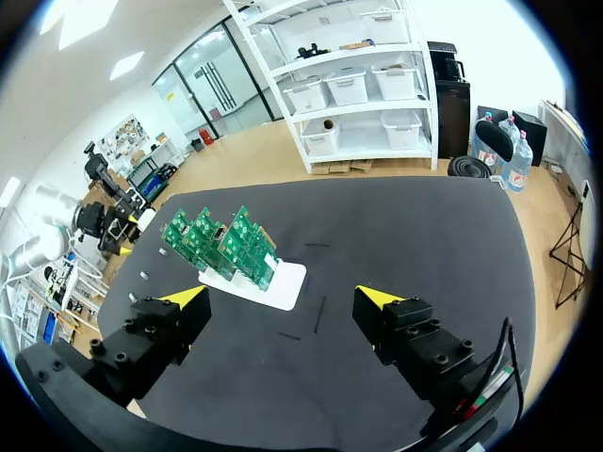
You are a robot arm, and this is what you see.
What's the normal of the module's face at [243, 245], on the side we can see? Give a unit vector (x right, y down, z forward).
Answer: (0.91, 0.05, -0.41)
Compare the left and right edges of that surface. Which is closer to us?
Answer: Left.
